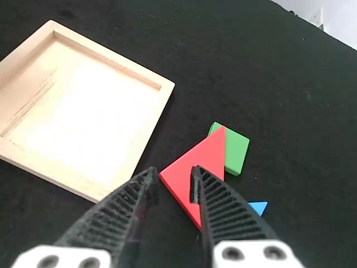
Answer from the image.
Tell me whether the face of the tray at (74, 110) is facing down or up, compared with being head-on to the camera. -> up
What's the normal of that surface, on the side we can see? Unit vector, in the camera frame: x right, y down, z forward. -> [0.30, -0.44, -0.84]
